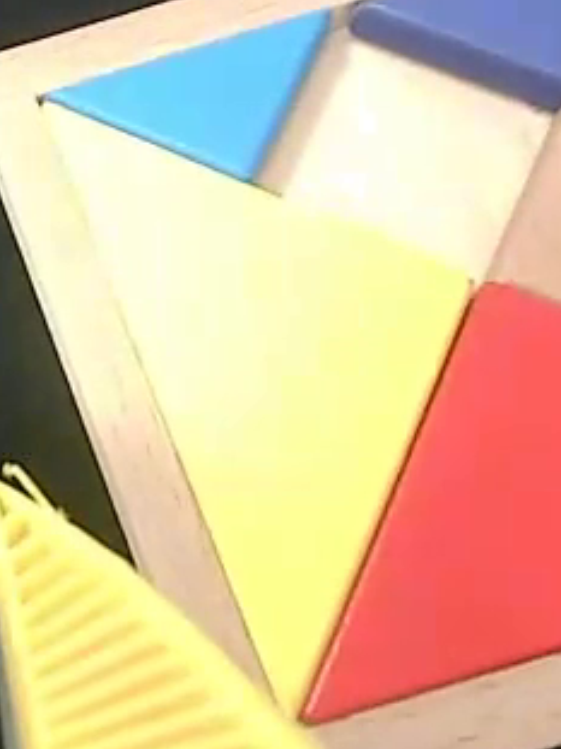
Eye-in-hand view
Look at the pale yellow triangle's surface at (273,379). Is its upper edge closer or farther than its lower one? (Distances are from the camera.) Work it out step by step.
Normal (right, down, forward): x=0.21, y=-0.31, z=-0.93
Result: farther
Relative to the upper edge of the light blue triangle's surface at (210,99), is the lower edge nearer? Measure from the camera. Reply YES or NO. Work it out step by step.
Normal (right, down, forward): x=0.24, y=-0.31, z=-0.92
Result: YES
